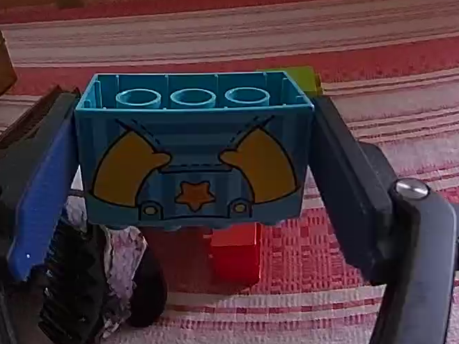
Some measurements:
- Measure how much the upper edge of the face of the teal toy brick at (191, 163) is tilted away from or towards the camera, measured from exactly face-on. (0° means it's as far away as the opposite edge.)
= towards by 25°
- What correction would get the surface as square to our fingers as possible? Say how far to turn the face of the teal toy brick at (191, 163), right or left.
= turn it left by 1°
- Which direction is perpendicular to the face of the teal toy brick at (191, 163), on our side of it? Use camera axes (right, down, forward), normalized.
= (0.11, 0.44, -0.89)
